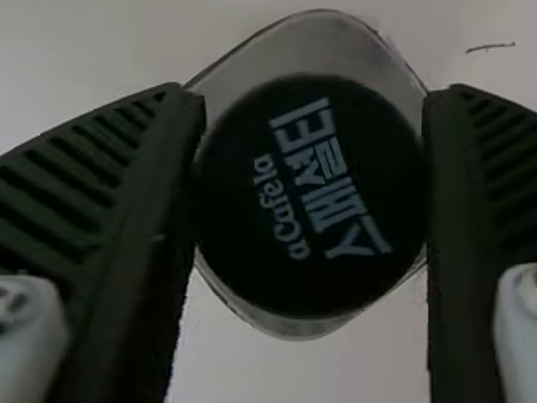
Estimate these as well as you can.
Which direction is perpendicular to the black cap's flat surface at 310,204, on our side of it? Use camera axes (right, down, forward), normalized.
[-0.07, 0.26, -0.96]

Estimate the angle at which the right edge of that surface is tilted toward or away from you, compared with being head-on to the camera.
1° toward me

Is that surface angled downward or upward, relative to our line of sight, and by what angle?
16° downward

